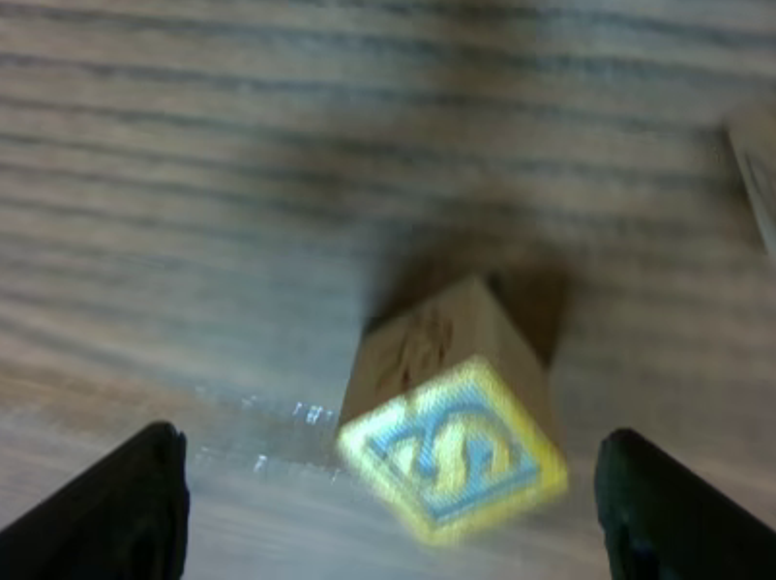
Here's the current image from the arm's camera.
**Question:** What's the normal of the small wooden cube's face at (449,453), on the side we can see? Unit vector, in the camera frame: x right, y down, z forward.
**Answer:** (-0.11, 0.41, -0.91)

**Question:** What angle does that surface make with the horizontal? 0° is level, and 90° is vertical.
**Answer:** 3°

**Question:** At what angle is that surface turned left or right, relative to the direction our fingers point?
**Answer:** 4° left

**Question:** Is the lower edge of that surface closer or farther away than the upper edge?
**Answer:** farther away

